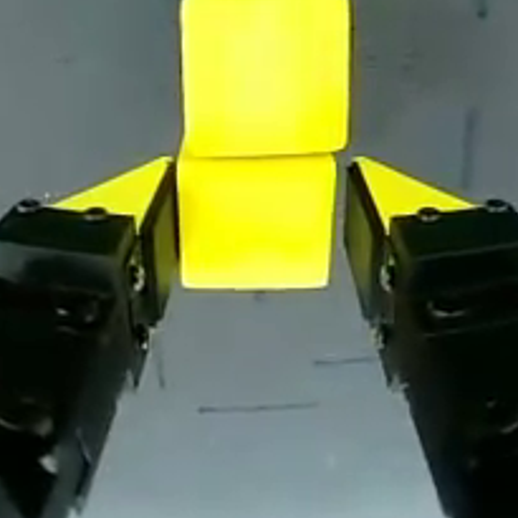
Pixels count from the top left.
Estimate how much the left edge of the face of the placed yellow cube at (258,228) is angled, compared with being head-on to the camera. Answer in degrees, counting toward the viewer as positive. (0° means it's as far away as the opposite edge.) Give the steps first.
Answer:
Normal (right, down, forward): [0.02, 0.55, -0.83]
Result: 1
